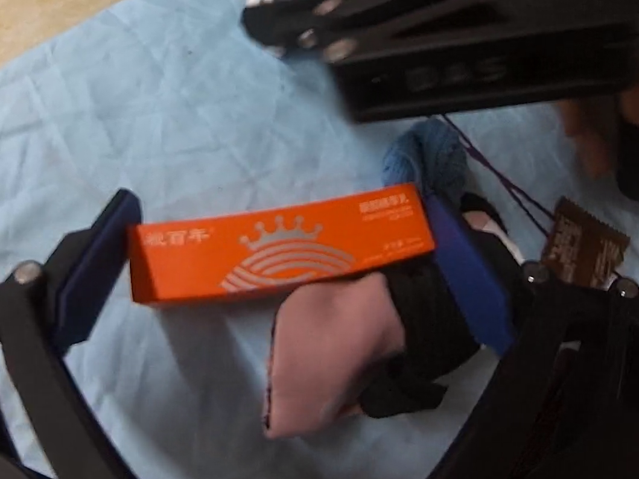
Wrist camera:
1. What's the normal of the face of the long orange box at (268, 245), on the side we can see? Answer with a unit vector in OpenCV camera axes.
(0.14, -0.23, -0.96)
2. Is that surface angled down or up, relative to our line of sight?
up
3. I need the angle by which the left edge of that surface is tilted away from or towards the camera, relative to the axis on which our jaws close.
2 deg towards
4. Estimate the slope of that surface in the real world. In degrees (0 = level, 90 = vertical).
2 deg
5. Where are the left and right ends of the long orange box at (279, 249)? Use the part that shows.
(128, 268) and (427, 213)
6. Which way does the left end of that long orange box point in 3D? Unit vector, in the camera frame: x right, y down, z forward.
(-0.96, 0.21, -0.19)
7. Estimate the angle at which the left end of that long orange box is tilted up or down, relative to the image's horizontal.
11 deg down
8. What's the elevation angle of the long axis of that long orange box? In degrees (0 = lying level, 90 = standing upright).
1 deg
